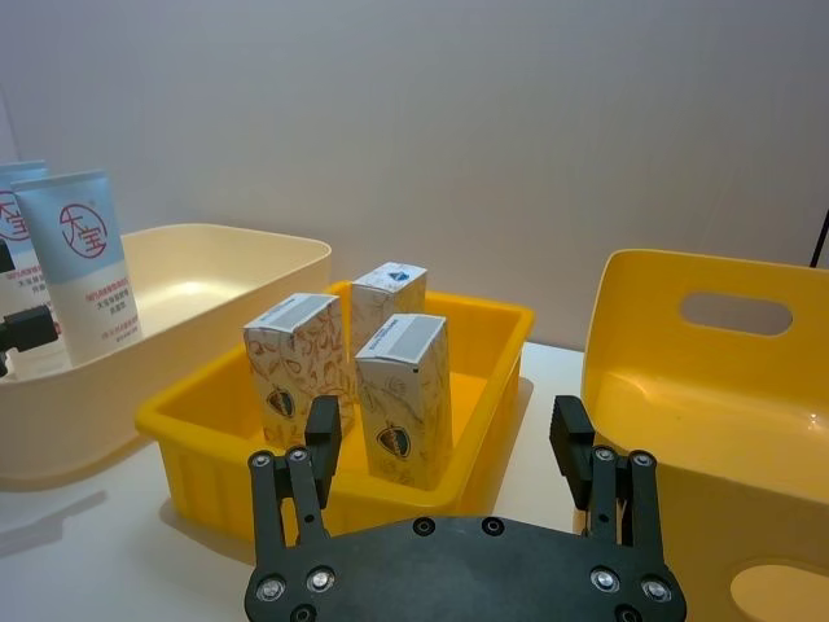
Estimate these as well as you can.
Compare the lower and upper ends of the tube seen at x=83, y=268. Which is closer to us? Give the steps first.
Ends: upper x=56, y=173; lower x=109, y=357
Axis, lower to upper (right, down, forward): (-0.01, -0.92, -0.40)
Result: upper
